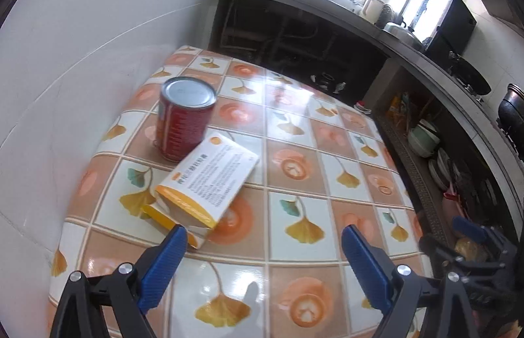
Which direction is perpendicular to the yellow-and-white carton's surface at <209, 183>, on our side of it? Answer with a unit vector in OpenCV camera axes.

x=0.32, y=-0.61, z=-0.73

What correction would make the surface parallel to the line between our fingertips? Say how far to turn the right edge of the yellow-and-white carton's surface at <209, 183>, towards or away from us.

Turn it towards us by 18 degrees.

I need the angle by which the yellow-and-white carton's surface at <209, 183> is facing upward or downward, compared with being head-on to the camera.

Upward by 34 degrees.

